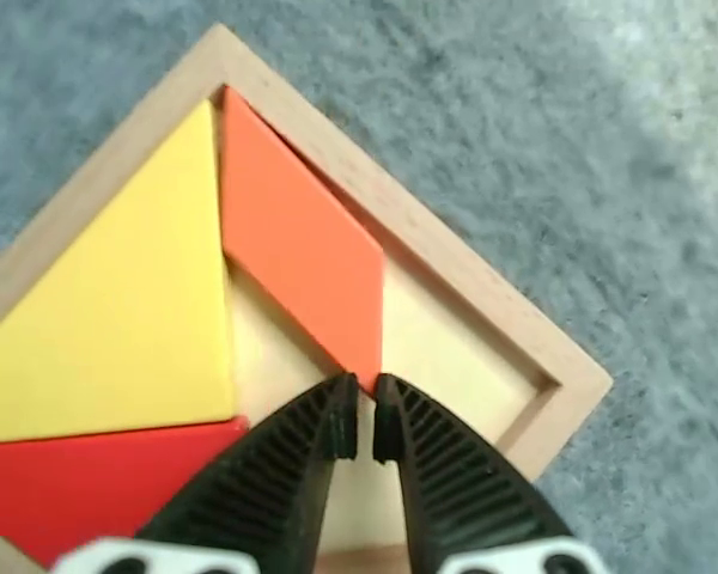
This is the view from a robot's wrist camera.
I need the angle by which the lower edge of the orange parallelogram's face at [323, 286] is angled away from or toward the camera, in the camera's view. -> away by 3 deg
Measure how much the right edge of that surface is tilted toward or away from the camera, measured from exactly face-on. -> away by 6 deg
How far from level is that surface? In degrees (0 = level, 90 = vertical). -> 8 deg
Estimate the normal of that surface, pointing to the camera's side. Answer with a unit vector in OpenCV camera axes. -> (0.18, 0.05, -0.98)
